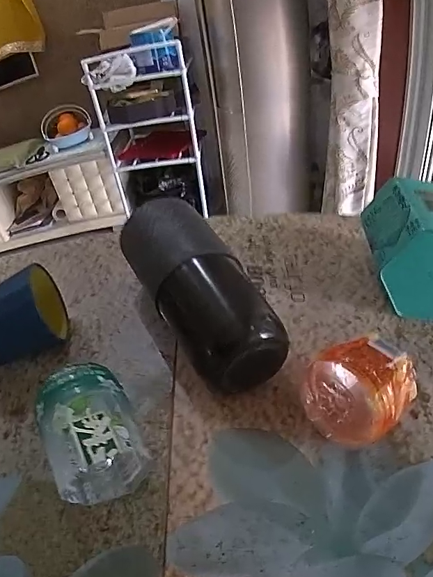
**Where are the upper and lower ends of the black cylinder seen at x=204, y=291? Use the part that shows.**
x=141, y=203 and x=263, y=383

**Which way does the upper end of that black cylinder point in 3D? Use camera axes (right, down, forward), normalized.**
x=-0.45, y=-0.67, z=0.59

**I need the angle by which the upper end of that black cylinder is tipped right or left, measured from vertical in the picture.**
Left by 34 deg

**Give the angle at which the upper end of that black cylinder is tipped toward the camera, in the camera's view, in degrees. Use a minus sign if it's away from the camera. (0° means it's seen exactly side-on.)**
-39

